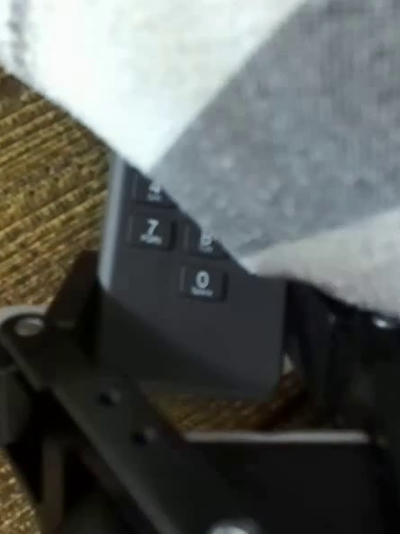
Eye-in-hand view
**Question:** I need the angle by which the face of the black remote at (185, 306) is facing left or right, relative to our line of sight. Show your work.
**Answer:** Normal (right, down, forward): (0.19, 0.02, -0.98)
Result: 10° right.

